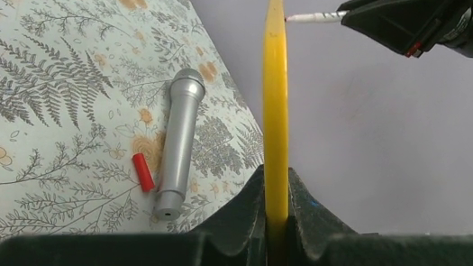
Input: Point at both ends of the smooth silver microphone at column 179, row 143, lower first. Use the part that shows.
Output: column 168, row 220 and column 189, row 68
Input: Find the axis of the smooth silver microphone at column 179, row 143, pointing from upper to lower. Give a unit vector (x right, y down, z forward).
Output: (0.01, 0.71, -0.71)
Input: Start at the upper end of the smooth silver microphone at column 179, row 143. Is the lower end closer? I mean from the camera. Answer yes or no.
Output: yes
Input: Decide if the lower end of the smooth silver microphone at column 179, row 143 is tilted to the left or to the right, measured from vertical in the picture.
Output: left
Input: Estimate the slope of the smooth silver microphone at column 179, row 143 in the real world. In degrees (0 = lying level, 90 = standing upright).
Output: 2 degrees
